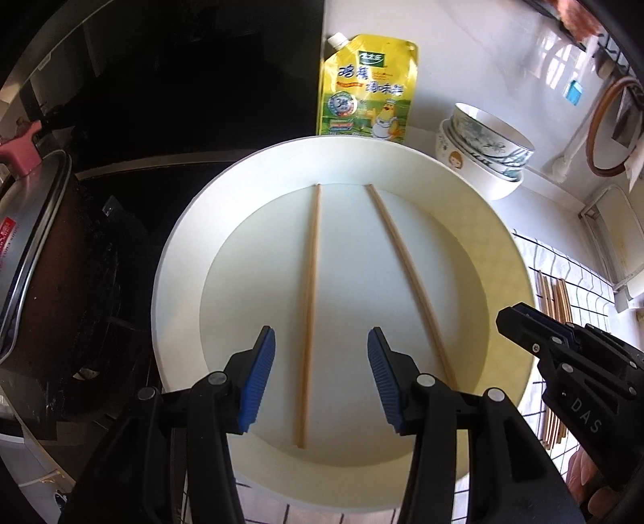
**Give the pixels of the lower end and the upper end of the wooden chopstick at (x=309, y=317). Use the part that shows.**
(x=302, y=448) and (x=318, y=184)

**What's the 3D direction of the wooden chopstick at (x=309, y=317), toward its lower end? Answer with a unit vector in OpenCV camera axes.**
(-0.04, 0.89, -0.46)

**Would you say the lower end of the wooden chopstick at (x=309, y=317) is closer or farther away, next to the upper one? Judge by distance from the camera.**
closer

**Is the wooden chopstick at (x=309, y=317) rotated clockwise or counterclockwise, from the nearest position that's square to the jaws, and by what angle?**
3 deg clockwise

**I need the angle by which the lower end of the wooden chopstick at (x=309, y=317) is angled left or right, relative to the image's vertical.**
3 deg left

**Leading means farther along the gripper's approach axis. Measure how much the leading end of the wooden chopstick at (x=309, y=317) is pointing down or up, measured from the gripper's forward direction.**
49 deg up

